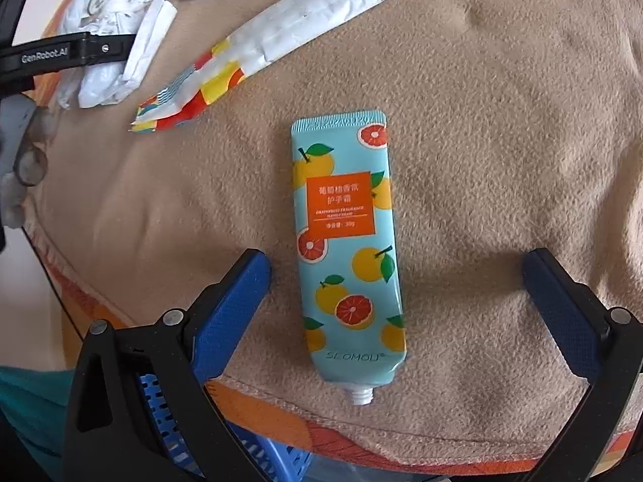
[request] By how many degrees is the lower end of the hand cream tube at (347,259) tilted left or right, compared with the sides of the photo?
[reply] right by 6°
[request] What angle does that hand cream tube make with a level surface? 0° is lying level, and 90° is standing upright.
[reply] 2°
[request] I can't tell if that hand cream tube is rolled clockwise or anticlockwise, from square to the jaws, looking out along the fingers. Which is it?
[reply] anticlockwise
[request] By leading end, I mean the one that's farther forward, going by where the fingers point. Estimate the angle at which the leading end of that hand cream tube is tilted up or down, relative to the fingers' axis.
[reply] up by 55°
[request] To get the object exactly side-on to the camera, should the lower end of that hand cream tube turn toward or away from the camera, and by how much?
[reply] turn it away from the camera by 3°
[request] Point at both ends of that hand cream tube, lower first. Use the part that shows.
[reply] (366,404) and (337,111)
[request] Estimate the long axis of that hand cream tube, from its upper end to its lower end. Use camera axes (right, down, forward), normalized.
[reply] (0.06, 0.99, -0.11)
